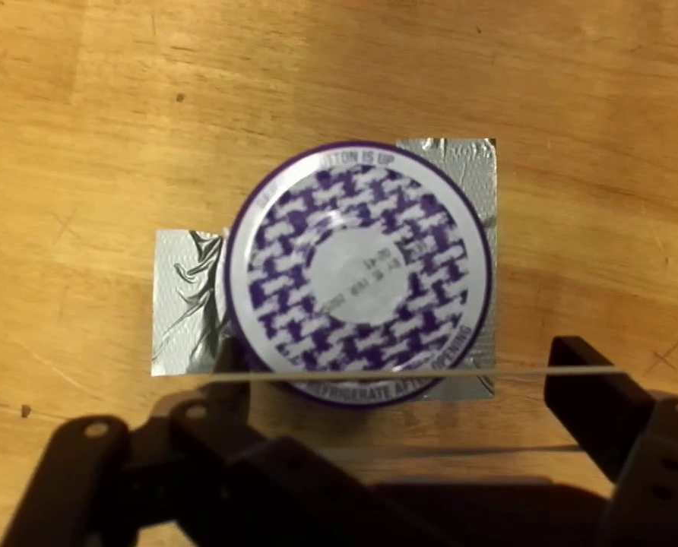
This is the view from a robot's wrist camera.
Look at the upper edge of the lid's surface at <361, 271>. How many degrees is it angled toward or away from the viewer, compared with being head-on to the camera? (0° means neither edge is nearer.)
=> Away by 1°.
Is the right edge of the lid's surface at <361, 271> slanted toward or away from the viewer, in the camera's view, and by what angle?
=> Away by 6°.
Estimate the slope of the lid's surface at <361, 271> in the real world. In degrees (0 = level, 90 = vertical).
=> 0°.
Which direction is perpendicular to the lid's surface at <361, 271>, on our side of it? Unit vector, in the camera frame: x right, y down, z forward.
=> [0.07, -0.02, -1.00]
